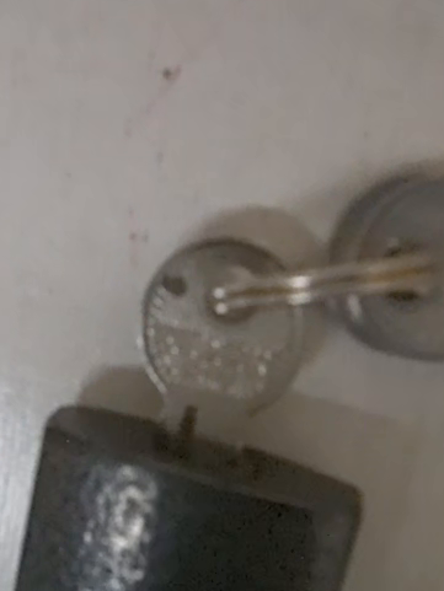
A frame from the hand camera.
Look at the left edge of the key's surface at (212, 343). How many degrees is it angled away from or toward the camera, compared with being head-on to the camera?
0°

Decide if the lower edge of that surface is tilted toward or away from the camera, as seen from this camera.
away from the camera

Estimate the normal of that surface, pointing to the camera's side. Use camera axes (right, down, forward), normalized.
[0.01, 0.13, -0.99]

